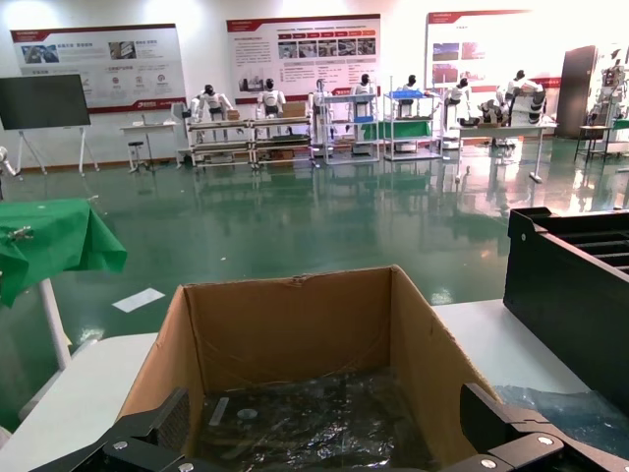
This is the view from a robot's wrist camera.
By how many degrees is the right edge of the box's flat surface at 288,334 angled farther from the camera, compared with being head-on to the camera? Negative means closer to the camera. 3
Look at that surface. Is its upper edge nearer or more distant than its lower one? Nearer.
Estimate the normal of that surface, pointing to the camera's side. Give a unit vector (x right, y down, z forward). [0.11, 0.32, -0.94]
